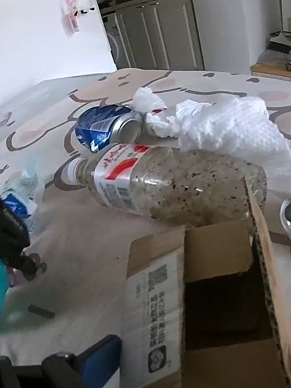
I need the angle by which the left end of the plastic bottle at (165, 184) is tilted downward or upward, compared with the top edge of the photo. 9 degrees up
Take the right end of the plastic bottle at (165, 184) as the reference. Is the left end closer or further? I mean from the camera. Further
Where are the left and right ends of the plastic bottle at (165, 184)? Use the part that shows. (65, 171) and (264, 202)
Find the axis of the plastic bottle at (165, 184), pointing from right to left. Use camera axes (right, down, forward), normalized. [-0.82, -0.15, 0.56]
